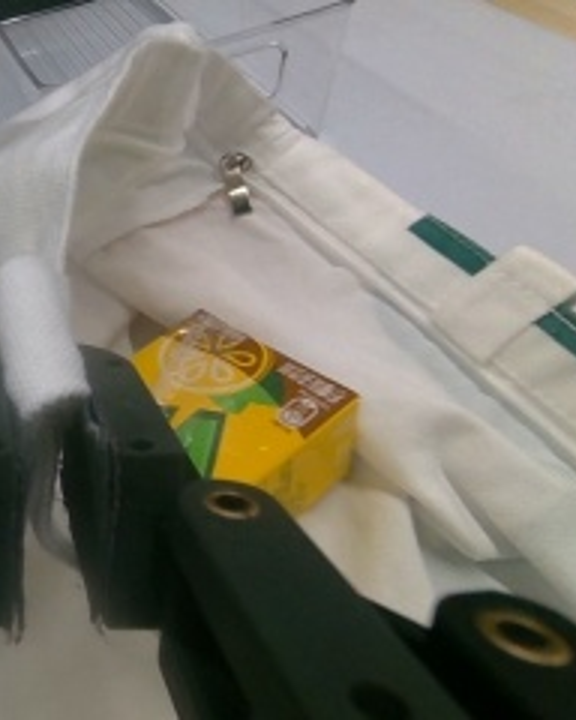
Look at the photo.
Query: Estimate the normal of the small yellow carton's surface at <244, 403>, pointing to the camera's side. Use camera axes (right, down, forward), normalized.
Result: x=0.13, y=-0.67, z=-0.73
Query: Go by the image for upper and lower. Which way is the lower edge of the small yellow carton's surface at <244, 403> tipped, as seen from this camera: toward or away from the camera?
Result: Toward.
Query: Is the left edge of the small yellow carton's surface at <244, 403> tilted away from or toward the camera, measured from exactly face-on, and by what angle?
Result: 7° toward.
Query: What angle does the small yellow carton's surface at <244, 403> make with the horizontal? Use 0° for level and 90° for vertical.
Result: 3°.
